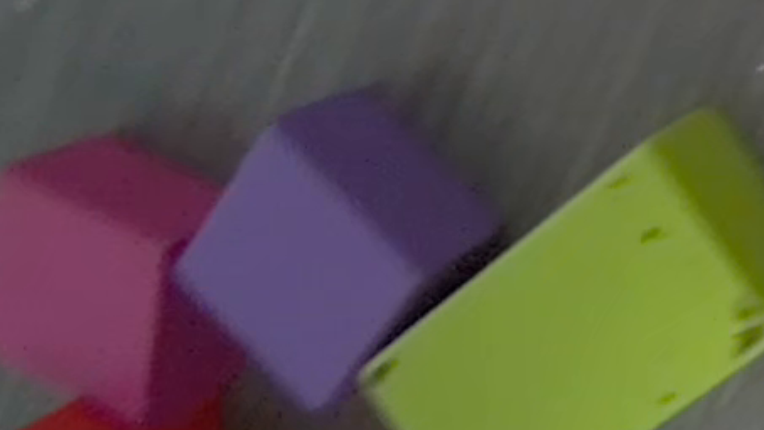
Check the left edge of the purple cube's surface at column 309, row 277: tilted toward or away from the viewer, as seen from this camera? away from the viewer
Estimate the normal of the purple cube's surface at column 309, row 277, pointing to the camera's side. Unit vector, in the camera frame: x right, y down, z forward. (-0.68, 0.35, -0.64)
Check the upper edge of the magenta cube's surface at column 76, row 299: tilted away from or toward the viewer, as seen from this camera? toward the viewer
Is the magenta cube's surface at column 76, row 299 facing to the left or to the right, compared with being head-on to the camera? to the left
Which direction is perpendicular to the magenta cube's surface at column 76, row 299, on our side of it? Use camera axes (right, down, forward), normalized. (-0.69, 0.34, -0.64)
